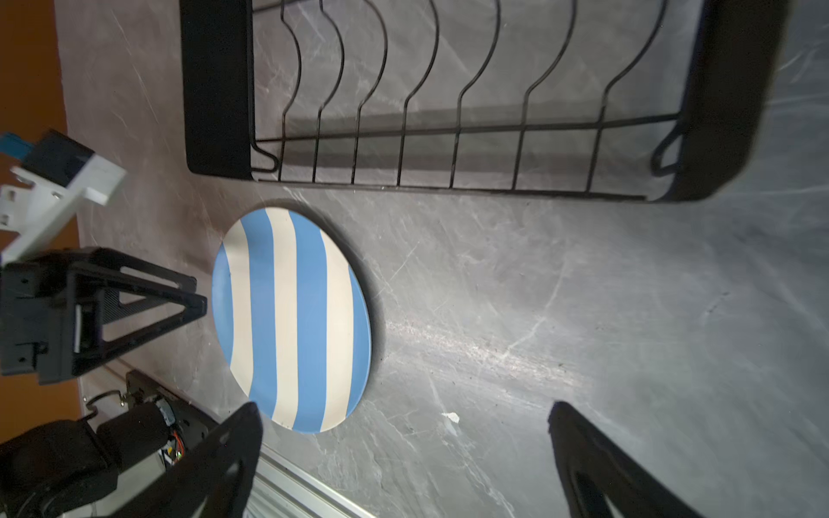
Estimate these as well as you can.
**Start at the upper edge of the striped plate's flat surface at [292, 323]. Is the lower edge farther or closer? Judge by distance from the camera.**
Farther.

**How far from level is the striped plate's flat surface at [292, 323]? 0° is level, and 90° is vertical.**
0°.

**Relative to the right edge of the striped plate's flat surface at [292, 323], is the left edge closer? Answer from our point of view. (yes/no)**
No.

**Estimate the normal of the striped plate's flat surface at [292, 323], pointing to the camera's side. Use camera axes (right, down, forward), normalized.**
(-0.40, 0.15, -0.91)

